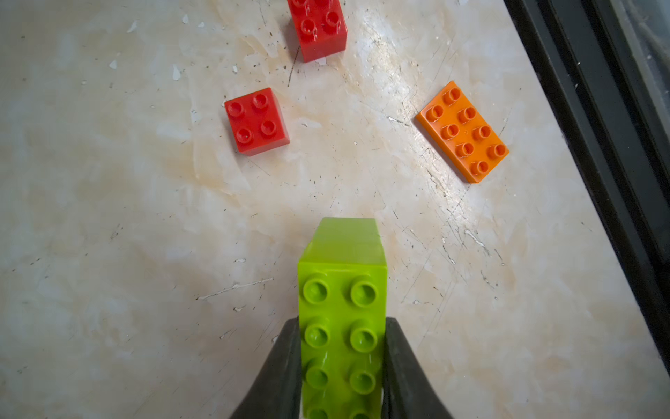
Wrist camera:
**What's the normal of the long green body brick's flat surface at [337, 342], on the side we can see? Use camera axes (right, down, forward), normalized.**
[-0.09, 0.14, -0.99]

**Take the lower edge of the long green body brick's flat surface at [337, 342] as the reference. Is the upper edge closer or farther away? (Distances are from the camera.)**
Closer.

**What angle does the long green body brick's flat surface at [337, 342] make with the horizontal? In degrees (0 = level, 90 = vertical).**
7°.

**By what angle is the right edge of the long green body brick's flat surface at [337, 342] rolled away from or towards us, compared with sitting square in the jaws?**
4° towards us.

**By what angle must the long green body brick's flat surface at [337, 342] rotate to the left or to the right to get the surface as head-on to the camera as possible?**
Turn it 5° to the right.

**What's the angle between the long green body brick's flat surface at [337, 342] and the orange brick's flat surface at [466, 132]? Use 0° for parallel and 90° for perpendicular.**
5°.

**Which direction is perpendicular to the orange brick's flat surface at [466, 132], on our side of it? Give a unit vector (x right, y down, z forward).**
[-0.01, 0.09, -1.00]

